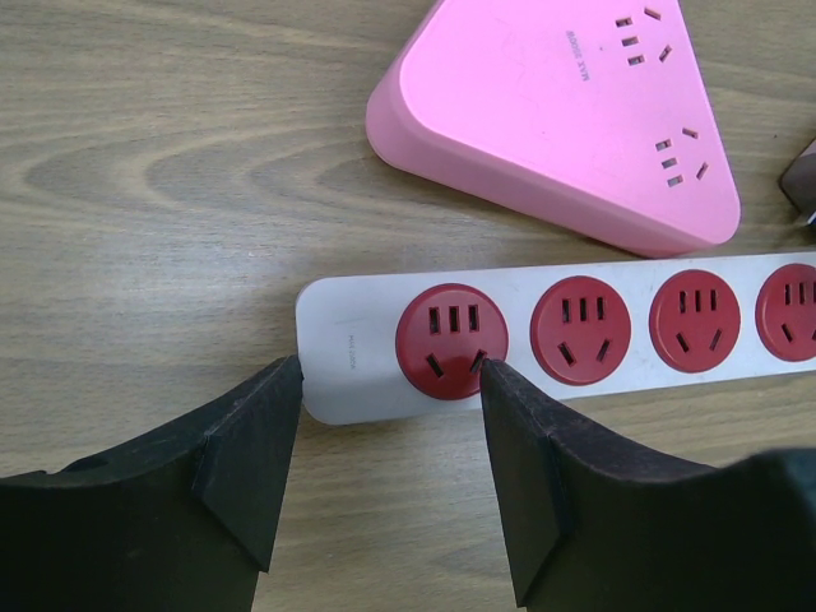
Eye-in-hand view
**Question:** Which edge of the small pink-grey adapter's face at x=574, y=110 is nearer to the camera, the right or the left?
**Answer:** left

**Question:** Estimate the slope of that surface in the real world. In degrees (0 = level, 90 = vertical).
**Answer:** 10 degrees

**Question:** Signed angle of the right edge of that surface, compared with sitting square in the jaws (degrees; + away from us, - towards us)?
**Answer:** 22

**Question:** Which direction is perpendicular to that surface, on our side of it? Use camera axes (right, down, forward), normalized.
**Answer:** (0.36, -0.04, -0.93)

